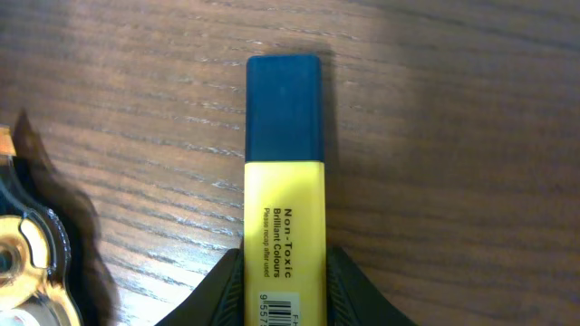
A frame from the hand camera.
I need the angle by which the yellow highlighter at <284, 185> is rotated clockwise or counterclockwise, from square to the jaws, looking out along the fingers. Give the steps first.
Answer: Ends: upper <285, 54>; lower <284, 325>
Axis, lower to upper (right, down, forward): (0.00, -0.99, 0.10)
Fingers: (0.00, -0.42, 0.91)
Result: 0°
